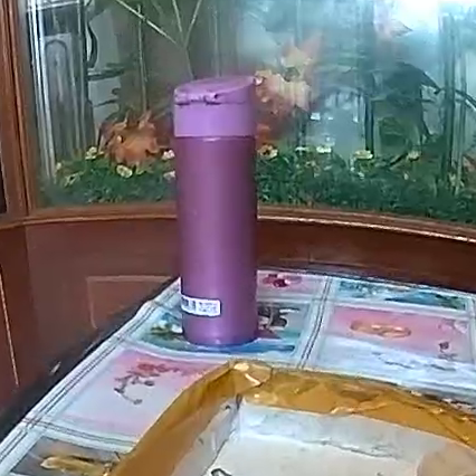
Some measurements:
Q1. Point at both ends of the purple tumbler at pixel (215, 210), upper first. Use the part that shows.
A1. (211, 76) and (218, 346)

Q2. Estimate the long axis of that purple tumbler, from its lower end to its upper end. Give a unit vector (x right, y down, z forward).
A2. [0.00, -0.99, -0.17]

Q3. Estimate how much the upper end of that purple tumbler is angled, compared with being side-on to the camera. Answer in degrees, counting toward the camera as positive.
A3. 8

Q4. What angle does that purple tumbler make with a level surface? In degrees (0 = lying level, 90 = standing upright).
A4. 89 degrees.

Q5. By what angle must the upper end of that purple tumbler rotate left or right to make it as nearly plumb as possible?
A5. Turn it 1 degree right.

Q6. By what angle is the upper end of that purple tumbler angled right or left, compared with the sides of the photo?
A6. 1 degree left.

